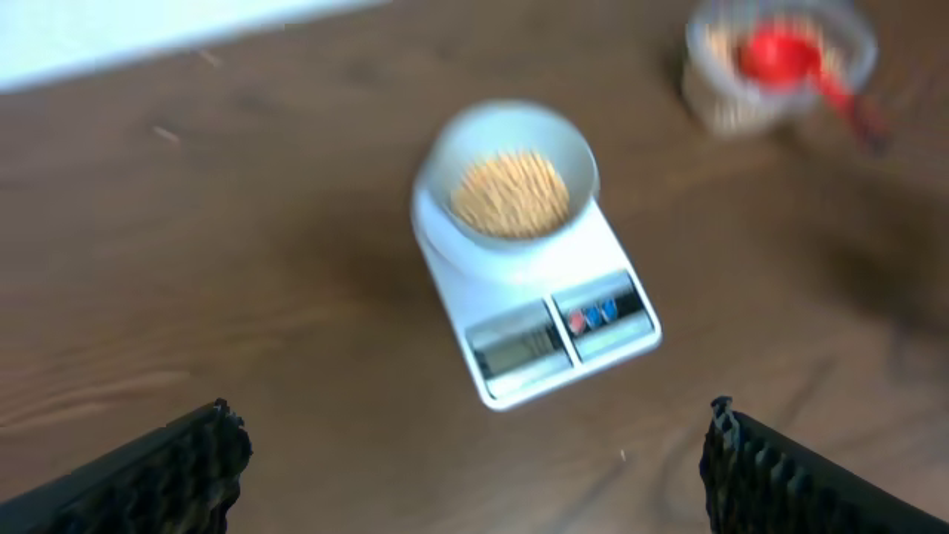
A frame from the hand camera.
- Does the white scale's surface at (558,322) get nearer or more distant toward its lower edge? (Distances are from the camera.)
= Nearer
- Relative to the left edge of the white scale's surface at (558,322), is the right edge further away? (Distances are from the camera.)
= Yes
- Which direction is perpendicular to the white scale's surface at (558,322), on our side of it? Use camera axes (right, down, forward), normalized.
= (0.07, -0.31, -0.95)
